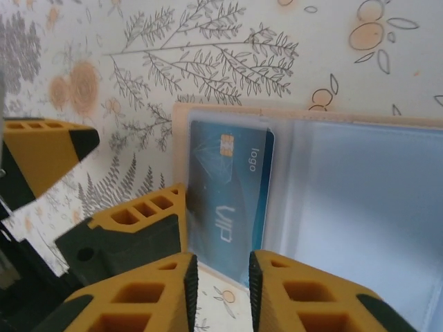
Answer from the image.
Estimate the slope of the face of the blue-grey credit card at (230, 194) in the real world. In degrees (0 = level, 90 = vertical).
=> 3°
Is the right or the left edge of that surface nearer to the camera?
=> right
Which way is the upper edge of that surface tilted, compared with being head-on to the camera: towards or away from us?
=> towards
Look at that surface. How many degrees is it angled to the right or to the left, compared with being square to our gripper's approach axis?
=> 33° left
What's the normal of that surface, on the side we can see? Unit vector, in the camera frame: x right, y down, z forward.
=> x=-0.53, y=0.16, z=-0.83
